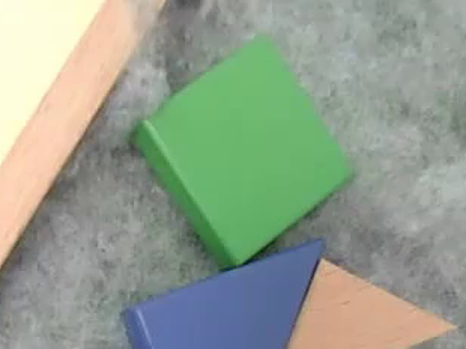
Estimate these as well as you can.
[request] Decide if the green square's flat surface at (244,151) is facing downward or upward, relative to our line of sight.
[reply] up
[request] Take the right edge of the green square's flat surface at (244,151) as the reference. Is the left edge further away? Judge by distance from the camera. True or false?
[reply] false
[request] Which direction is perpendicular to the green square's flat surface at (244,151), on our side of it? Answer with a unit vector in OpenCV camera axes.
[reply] [0.38, -0.27, -0.88]
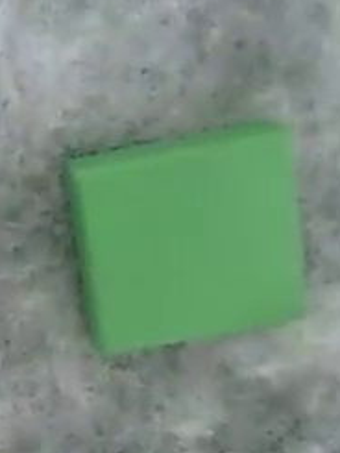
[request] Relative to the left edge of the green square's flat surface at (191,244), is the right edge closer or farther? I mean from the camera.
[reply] farther
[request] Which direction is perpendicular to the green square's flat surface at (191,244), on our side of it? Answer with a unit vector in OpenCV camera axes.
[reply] [0.37, 0.29, -0.88]
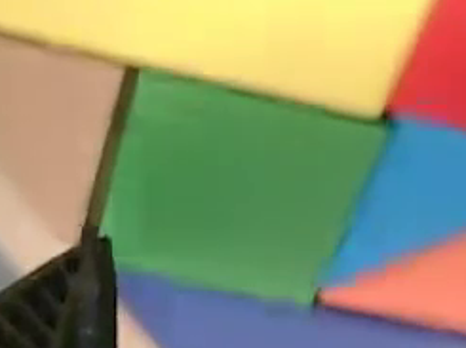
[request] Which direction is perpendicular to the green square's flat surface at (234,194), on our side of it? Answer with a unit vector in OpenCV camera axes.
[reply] [0.02, 0.62, -0.79]
